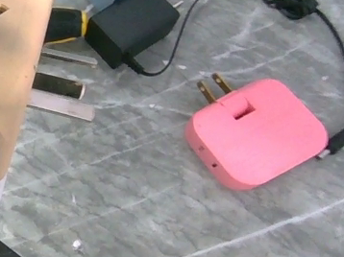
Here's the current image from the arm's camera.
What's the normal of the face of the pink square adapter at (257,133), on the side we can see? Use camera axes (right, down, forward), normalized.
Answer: x=0.30, y=-0.37, z=-0.88
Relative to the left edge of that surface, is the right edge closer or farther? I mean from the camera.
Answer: Farther.
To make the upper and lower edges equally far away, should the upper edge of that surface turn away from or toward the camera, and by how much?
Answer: Turn it 23 deg toward the camera.
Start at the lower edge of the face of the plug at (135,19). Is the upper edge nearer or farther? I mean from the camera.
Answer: Farther.
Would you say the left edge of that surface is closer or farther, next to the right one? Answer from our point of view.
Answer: Closer.
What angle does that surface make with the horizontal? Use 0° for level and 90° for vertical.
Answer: 1 deg.
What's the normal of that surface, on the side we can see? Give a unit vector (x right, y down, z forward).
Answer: x=0.33, y=-0.35, z=-0.88
